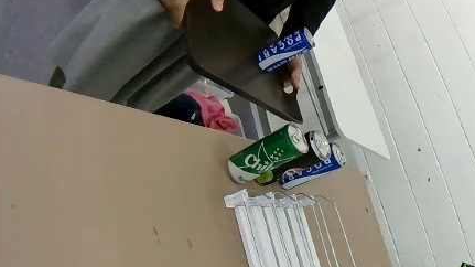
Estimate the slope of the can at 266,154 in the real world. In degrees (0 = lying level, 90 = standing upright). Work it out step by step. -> Ends: right 303,135; left 230,174
Axis, left to right (right, down, forward): x=0.74, y=-0.43, z=-0.51
Up: x=0.75, y=-0.40, z=-0.52
Result: 88°
